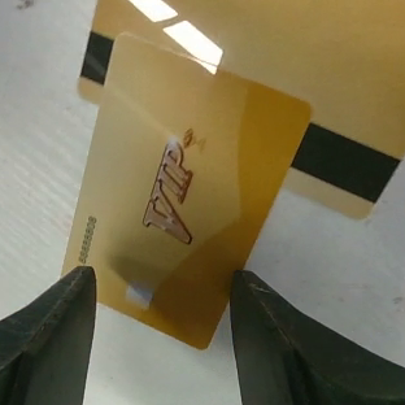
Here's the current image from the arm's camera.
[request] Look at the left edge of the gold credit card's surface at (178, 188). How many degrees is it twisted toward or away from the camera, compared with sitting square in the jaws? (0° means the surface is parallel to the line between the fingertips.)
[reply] Away by 19°.
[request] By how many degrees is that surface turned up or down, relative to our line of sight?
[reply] Down by 22°.
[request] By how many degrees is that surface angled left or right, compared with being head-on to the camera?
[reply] Left by 19°.
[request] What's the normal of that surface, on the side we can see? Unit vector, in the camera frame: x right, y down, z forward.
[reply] (-0.27, 0.37, -0.89)
